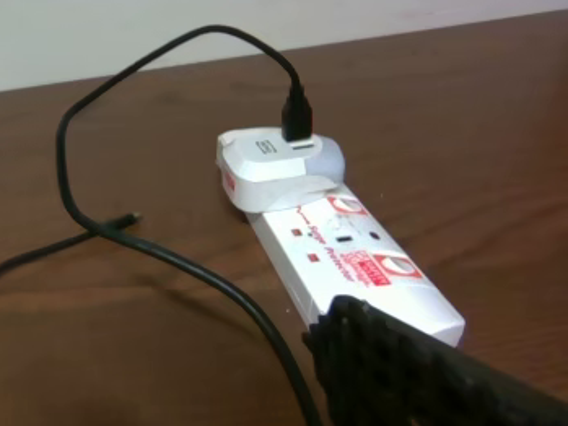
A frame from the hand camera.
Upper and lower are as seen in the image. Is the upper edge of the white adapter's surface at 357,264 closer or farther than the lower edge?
Farther

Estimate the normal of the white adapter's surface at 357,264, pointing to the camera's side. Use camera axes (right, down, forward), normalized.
x=0.06, y=-0.74, z=-0.67

